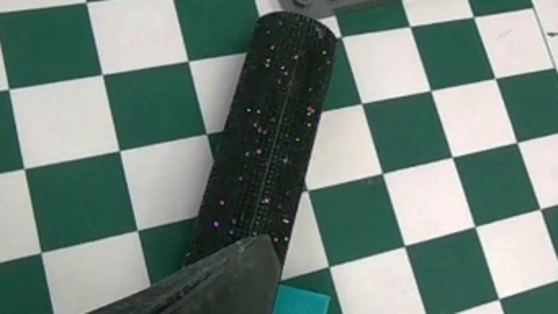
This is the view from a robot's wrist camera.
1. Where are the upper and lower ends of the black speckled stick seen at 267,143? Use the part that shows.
302,15 and 231,272
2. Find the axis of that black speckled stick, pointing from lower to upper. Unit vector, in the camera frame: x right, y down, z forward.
(0.24, -0.92, 0.30)
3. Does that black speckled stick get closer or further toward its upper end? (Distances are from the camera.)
further
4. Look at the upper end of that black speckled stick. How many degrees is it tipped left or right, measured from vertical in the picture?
right by 15°
